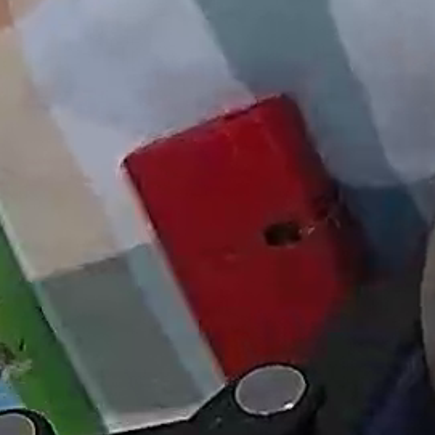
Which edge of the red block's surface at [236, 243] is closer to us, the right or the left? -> the right edge
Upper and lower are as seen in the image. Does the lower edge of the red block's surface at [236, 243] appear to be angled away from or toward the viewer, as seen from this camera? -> away from the viewer
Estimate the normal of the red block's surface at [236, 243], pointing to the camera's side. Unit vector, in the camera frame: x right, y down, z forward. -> [-0.59, 0.33, -0.74]
